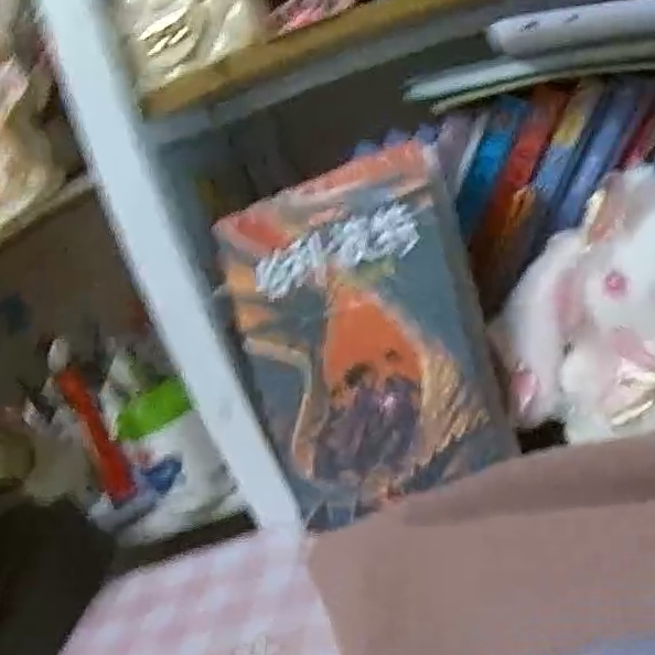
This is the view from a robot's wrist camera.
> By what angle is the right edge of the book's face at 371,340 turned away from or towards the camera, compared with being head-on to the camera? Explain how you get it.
Normal (right, down, forward): x=-0.51, y=0.13, z=-0.85
Result: towards by 28 degrees
